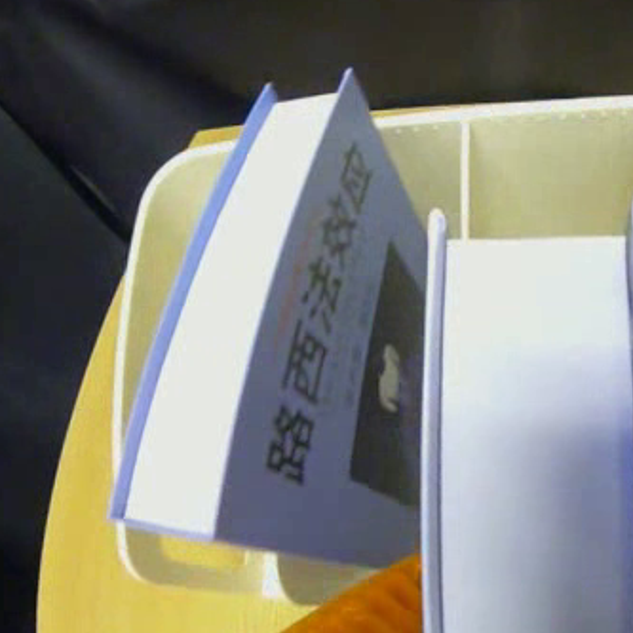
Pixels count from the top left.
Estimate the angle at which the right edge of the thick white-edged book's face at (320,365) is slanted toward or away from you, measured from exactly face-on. 61° away
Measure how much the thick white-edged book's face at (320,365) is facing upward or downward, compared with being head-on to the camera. 2° up
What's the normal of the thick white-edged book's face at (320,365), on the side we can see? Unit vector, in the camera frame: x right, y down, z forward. x=0.87, y=-0.05, z=-0.49
